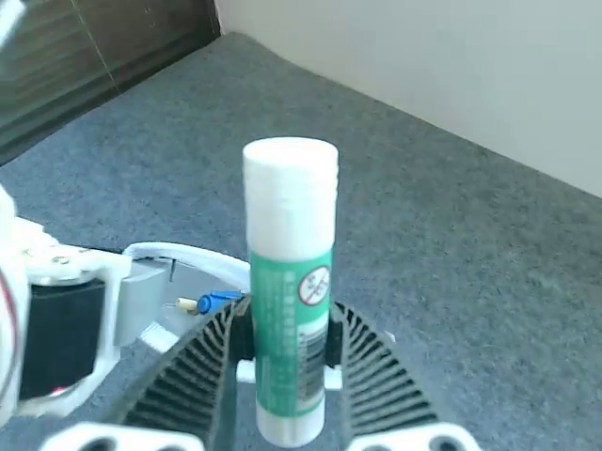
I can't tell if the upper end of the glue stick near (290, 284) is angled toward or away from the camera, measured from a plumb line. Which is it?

away

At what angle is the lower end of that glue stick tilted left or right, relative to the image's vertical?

left by 2°

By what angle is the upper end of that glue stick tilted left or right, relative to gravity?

right by 17°

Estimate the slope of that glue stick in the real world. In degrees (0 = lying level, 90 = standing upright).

60°

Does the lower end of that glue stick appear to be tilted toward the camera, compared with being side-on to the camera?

nope

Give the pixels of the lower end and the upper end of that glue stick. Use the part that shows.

(286, 447) and (294, 137)

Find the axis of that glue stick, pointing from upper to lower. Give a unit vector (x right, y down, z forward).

[-0.03, 0.92, 0.40]

